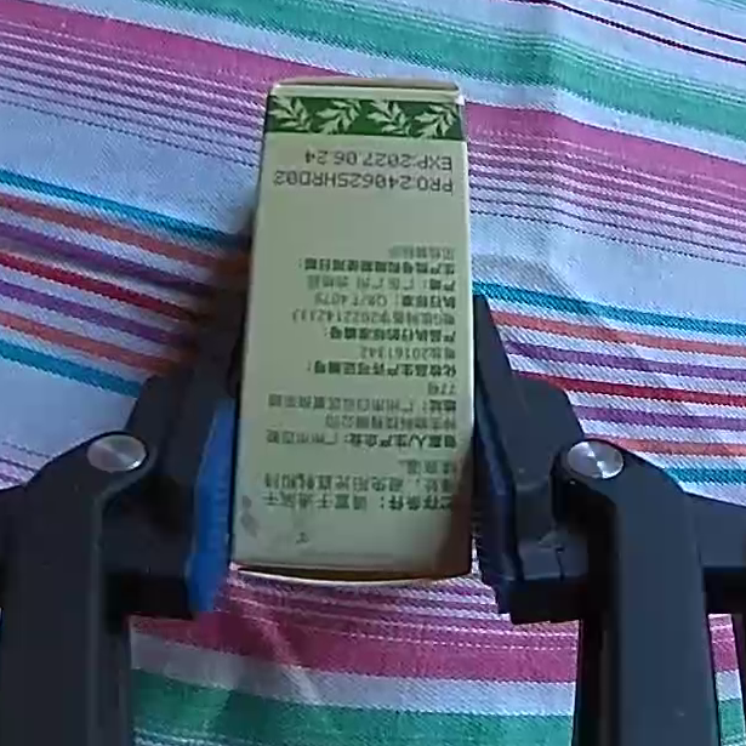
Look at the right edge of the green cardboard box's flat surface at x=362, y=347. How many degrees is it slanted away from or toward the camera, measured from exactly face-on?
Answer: away by 3°
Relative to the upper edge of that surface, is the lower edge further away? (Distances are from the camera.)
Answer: no
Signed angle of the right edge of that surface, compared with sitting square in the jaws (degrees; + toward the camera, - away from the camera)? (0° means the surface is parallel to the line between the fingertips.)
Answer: -2
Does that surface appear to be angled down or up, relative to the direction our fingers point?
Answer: up
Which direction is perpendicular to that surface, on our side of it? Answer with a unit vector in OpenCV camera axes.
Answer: (0.06, -0.20, -0.98)
